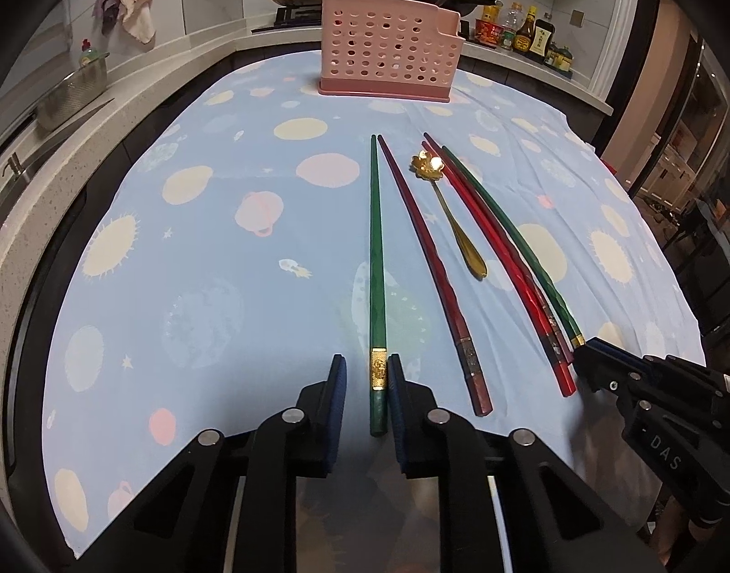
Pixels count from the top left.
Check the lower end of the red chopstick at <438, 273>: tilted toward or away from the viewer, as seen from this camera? toward
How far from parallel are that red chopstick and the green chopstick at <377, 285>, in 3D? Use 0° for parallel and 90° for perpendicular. 11°
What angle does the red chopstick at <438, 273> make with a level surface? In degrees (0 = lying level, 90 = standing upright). 1°
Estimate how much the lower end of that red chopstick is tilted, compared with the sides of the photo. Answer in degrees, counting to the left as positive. -21
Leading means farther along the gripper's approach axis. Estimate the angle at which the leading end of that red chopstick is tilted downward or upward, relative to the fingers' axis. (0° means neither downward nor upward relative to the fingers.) 44° up
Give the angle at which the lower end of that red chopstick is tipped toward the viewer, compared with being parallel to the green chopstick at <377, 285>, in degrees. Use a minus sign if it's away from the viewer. -4
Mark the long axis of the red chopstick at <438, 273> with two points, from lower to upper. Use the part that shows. <484, 415> and <378, 135>
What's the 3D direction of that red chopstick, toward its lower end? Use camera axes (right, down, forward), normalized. [0.18, 0.84, -0.51]
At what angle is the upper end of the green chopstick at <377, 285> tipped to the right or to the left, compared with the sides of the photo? 1° left
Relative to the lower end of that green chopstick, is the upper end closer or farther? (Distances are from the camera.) farther
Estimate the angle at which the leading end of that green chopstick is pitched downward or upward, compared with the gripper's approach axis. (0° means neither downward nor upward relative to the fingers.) 43° up
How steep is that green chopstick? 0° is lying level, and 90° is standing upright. 0°
